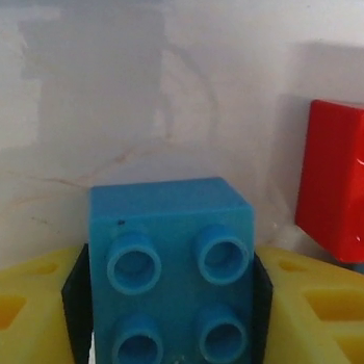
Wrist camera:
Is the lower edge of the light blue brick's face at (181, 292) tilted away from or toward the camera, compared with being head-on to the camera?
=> away
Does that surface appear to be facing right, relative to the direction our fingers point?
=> yep
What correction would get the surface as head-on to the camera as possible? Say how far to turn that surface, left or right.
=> turn it 12° left
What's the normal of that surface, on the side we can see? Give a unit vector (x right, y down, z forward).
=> x=0.19, y=0.25, z=-0.95
